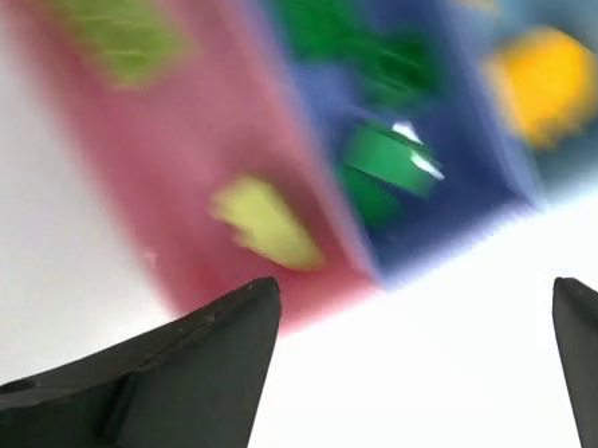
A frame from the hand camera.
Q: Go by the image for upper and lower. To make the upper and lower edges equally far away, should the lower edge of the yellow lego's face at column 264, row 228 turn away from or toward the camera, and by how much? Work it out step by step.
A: Normal (right, down, forward): x=0.03, y=0.18, z=-0.98
Result: Turn it 11° toward the camera
